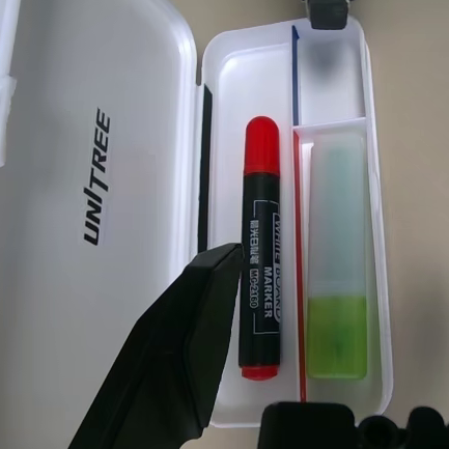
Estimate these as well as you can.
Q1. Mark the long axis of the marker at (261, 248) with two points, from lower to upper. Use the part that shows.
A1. (260, 380) and (261, 116)

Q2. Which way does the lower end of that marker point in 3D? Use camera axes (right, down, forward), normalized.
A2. x=-0.03, y=0.95, z=-0.30

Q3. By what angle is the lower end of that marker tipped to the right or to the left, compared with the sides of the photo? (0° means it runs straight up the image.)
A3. 0 degrees

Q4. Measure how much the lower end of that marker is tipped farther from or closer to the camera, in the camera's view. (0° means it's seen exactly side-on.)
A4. closer by 16 degrees

